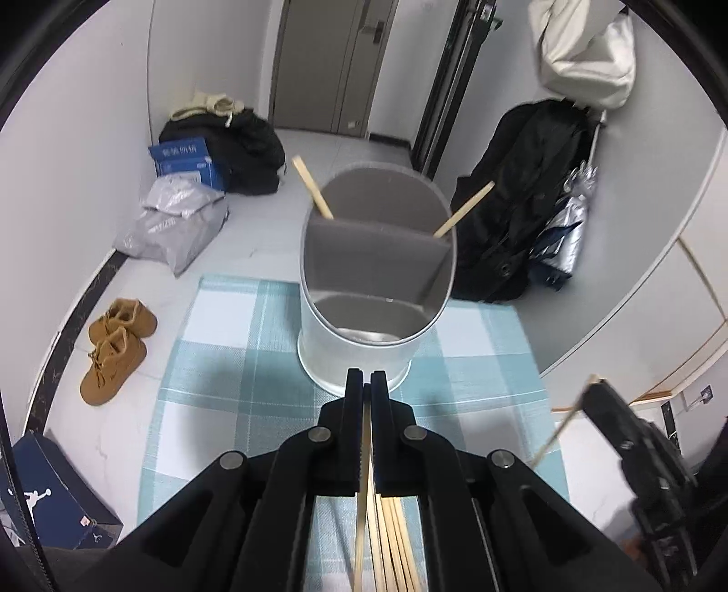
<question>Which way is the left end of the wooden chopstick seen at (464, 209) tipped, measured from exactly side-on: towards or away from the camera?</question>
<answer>Away</answer>
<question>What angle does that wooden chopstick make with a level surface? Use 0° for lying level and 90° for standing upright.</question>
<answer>66 deg</answer>
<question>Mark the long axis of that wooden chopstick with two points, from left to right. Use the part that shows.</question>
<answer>(435, 237) and (493, 182)</answer>
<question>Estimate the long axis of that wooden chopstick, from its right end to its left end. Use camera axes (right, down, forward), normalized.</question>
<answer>x=-0.57, y=0.56, z=0.60</answer>
